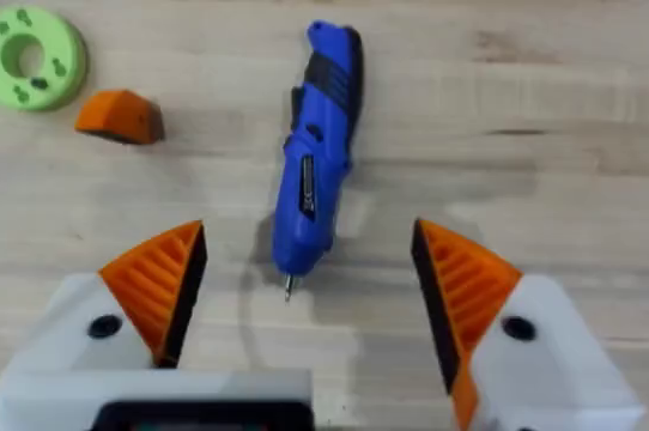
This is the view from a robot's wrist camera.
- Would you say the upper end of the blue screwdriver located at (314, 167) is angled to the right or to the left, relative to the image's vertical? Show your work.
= Ends: upper (344, 25); lower (287, 300)
Result: Right
